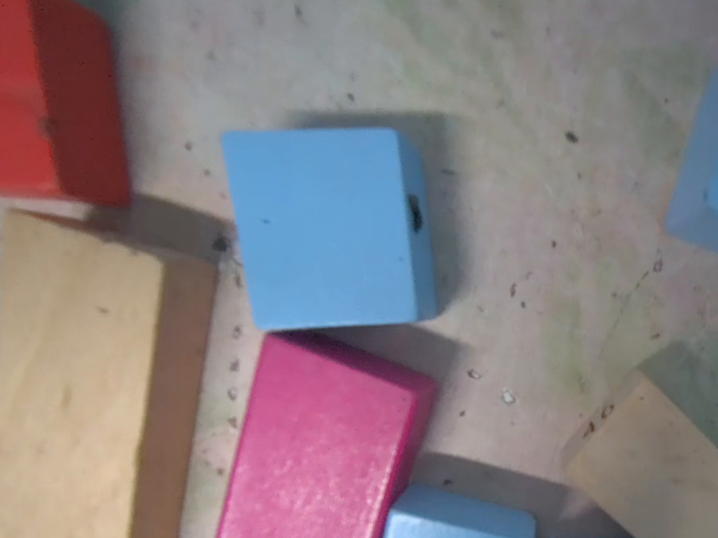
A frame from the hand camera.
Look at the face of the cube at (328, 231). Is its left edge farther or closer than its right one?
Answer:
farther
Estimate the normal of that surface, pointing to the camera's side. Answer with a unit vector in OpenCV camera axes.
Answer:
x=-0.32, y=-0.02, z=-0.95
